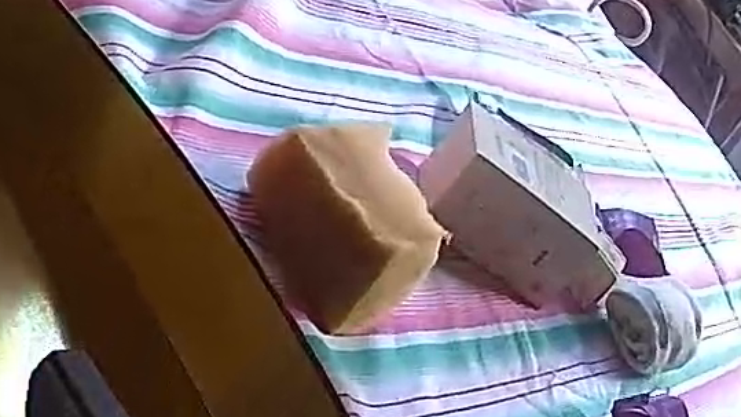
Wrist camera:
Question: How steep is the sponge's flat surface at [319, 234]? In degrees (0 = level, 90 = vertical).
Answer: 89 deg

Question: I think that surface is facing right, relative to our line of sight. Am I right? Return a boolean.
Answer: false

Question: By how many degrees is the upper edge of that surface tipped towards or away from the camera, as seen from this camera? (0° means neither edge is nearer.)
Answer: towards the camera by 10 deg

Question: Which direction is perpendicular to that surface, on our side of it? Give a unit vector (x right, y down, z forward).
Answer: (-0.59, 0.12, -0.79)

